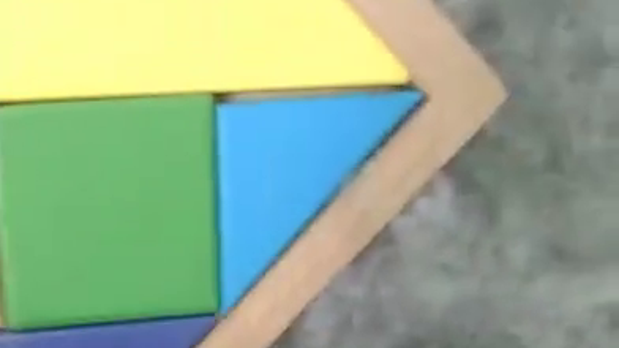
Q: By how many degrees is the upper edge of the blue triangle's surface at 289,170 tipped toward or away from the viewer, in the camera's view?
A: 4° toward
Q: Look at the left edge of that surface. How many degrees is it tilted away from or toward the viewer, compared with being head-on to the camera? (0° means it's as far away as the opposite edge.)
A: 20° toward
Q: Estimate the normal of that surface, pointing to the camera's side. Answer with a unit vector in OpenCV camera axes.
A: x=0.37, y=0.07, z=-0.93
